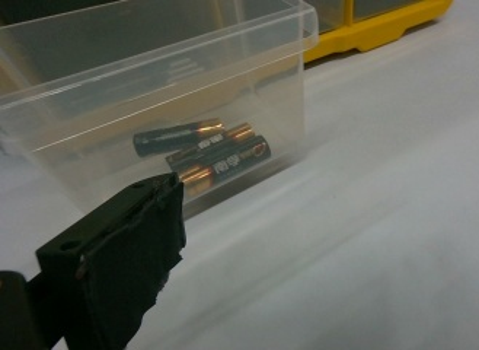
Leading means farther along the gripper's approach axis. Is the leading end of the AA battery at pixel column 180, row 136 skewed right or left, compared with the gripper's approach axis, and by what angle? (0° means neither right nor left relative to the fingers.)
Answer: 53 degrees right.
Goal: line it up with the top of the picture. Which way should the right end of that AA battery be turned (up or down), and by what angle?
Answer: Turn it 15 degrees down.
